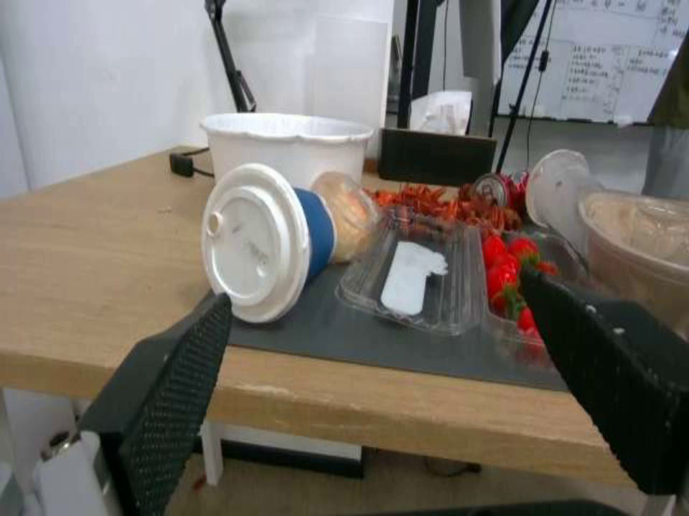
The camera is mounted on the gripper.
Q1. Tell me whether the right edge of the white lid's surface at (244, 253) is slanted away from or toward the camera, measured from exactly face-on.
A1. Toward

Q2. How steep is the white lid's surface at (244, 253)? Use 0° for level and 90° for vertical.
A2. 74 deg

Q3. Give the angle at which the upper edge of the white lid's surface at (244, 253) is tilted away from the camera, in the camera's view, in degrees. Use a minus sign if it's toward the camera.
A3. -4

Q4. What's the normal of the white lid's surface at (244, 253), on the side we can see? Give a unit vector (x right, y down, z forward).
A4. (-0.30, 0.07, -0.95)

